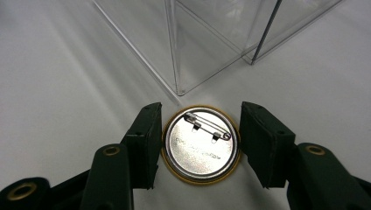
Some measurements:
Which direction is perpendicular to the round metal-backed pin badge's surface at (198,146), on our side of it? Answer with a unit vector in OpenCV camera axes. x=-0.03, y=-0.45, z=-0.89
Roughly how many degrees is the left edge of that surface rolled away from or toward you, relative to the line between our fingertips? 2 degrees away.
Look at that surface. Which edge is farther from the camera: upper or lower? Upper.
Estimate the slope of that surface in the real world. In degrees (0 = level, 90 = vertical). 2 degrees.
